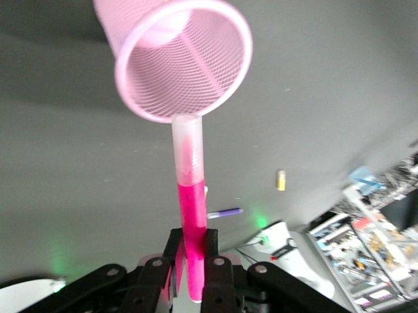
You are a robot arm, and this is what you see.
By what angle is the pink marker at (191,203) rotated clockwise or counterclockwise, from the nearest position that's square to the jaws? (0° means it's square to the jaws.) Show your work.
Ends: lower (198,302); upper (185,113)
Axis, upper to lower (right, down, forward): x=0.03, y=0.93, z=0.37
Fingers: x=0.01, y=-0.08, z=1.00
Result: 1° counterclockwise.
